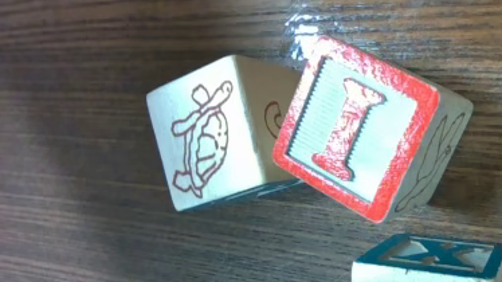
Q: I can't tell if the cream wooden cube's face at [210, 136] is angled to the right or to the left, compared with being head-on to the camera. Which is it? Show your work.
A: Normal (right, down, forward): (-0.64, 0.01, -0.77)
Result: Left
